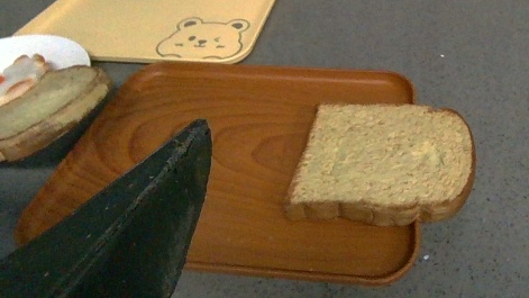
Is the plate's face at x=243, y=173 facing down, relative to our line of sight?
no
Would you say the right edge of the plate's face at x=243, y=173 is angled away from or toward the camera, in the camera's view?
toward the camera
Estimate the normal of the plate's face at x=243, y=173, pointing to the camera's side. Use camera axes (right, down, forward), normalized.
x=-0.13, y=-0.67, z=-0.73
